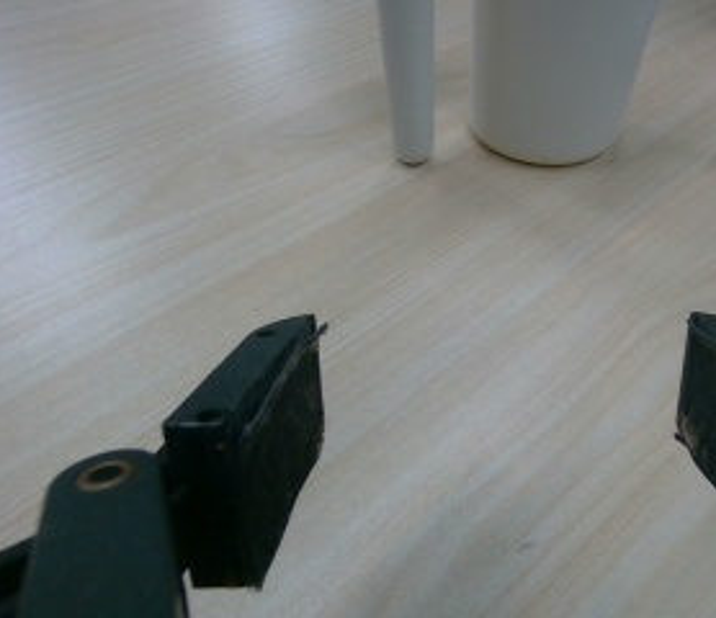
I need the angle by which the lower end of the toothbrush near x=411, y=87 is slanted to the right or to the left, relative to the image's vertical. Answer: 2° right
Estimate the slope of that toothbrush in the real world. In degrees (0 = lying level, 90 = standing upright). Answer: 84°
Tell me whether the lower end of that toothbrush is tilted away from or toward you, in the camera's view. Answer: away
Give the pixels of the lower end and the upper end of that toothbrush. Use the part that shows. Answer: x=414, y=166 and x=407, y=1
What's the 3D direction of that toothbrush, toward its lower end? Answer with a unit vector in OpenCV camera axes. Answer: [0.11, 0.60, 0.79]
